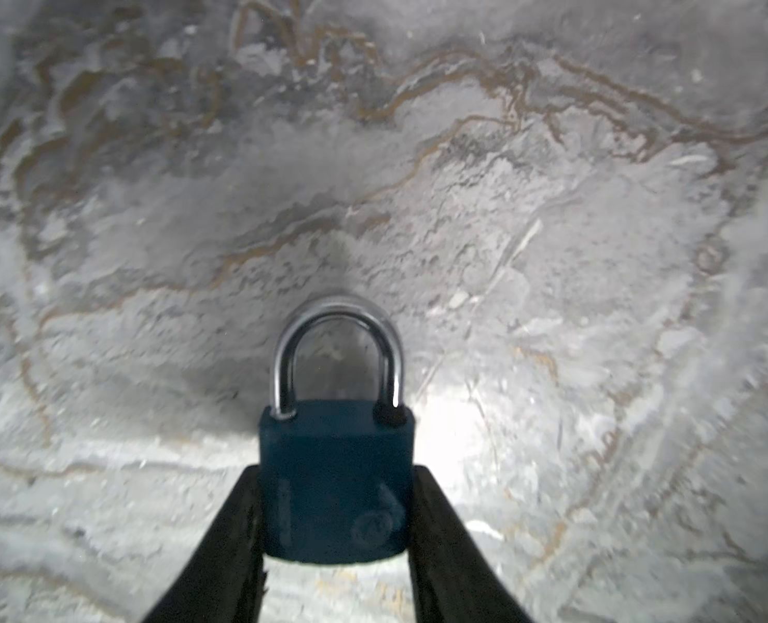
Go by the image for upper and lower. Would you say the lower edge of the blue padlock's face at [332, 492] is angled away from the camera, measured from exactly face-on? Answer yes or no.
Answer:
Yes
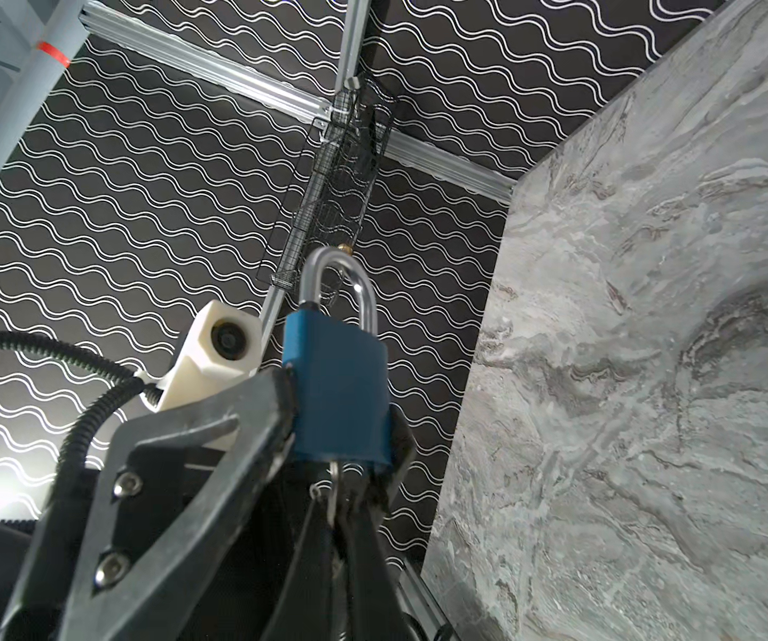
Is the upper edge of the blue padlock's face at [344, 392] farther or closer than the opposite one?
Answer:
Farther
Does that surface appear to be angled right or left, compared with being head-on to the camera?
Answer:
Right
